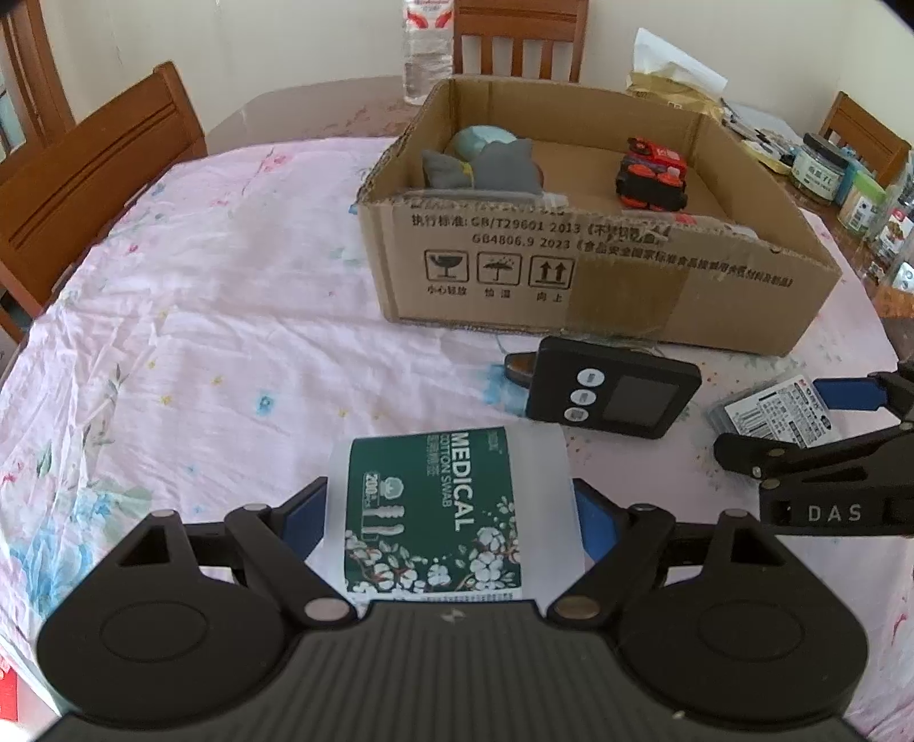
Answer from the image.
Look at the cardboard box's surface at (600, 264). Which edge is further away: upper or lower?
lower
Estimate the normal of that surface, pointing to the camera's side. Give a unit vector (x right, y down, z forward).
x=-0.11, y=0.80, z=-0.59
